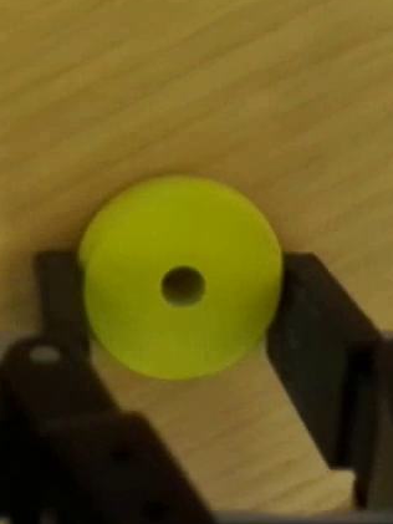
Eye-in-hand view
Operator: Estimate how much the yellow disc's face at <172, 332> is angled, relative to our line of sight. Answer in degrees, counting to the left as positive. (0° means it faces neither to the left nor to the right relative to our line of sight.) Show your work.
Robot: Normal (right, down, forward): (0.20, 0.26, -0.94)
Result: -11
